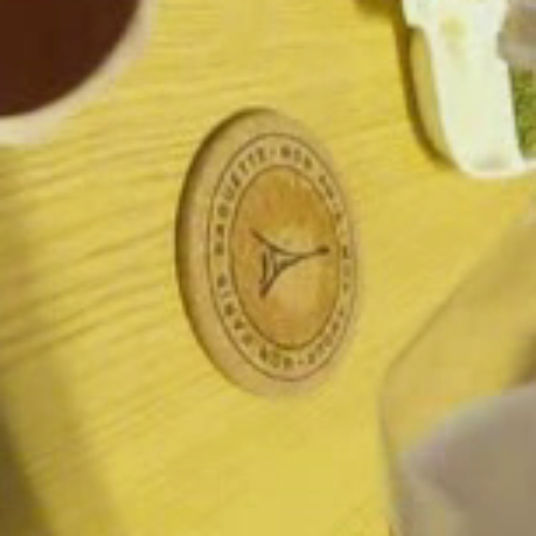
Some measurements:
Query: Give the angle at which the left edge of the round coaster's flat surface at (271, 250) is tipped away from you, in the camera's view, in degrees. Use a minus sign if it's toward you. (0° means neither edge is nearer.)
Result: -49
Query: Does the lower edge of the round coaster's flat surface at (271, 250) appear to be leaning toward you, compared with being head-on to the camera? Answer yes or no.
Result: yes
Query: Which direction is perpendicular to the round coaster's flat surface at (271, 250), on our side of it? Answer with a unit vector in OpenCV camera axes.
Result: [0.75, -0.12, -0.65]
